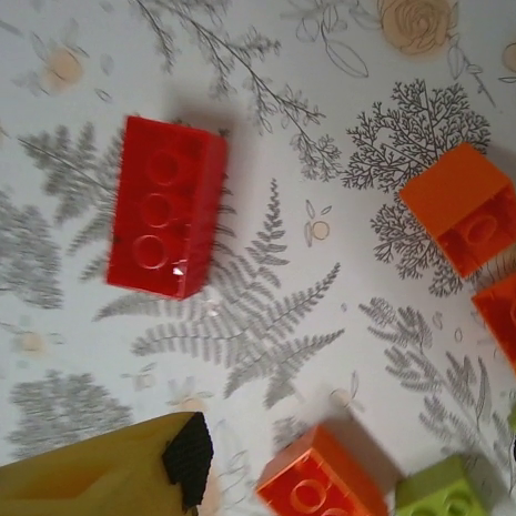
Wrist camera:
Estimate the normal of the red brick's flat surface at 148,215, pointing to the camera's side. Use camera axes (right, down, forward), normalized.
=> [-0.27, 0.11, -0.96]
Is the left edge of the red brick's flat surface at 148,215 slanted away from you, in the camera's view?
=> yep
